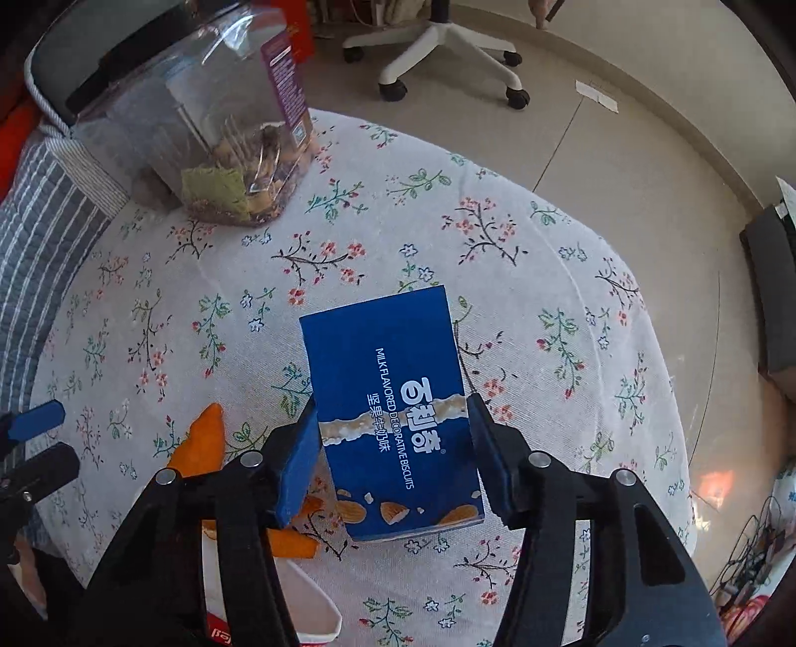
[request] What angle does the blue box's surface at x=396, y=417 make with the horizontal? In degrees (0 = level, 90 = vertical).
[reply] 10 deg.
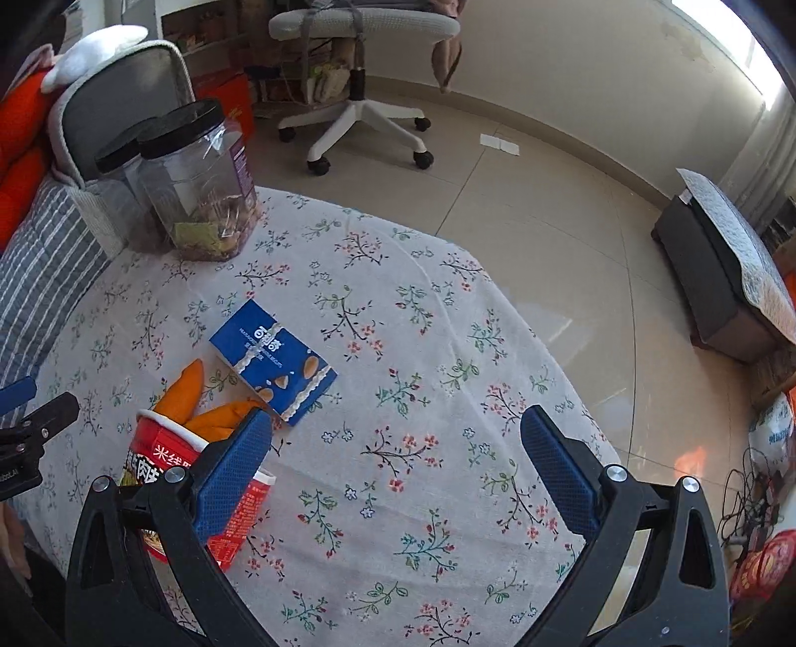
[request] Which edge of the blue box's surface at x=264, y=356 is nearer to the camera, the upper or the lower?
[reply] Lower.
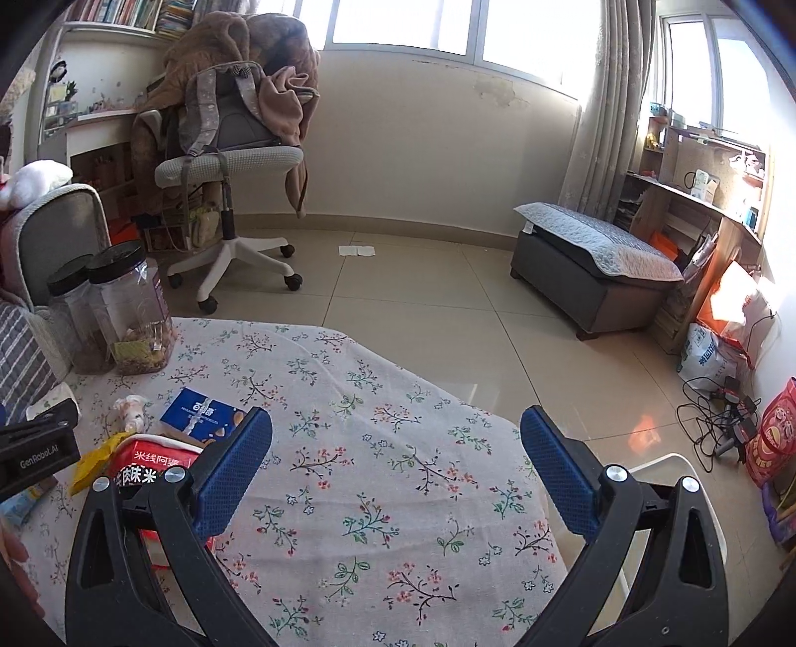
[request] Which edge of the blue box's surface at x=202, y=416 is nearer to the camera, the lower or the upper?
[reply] Lower.
